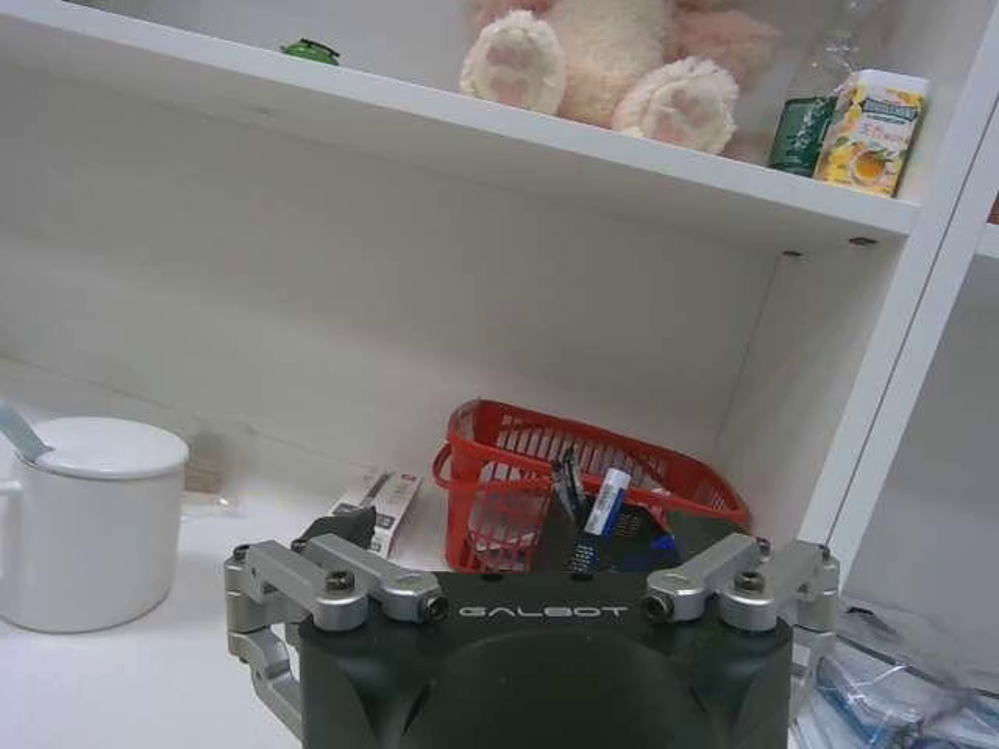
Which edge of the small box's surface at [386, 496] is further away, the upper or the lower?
Upper
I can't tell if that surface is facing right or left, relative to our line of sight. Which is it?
Right
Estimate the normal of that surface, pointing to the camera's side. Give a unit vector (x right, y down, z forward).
[0.26, -0.95, -0.17]
